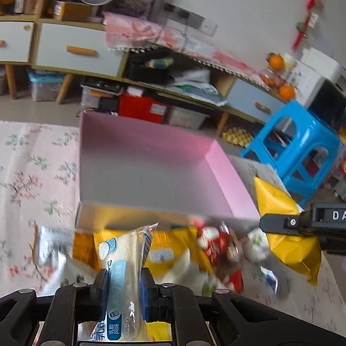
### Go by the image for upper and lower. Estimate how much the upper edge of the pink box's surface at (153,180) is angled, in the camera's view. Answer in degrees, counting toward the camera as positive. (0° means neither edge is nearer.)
-48

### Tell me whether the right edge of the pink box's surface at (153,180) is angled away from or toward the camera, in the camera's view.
away

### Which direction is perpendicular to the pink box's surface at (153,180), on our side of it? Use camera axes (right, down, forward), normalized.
(0.40, -0.71, -0.57)

